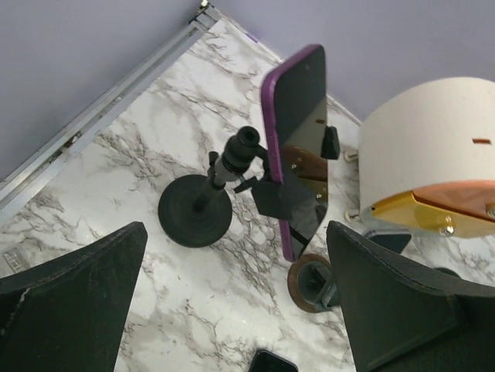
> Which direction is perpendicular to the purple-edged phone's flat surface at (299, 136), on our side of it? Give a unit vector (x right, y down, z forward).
x=0.81, y=0.23, z=-0.54
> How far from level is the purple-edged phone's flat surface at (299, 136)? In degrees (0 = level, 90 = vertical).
47 degrees
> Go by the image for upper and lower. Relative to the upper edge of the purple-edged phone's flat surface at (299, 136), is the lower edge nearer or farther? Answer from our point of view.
farther
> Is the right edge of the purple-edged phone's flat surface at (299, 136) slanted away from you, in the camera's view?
yes
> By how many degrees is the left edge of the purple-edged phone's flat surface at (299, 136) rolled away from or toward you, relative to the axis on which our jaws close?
toward by 55 degrees
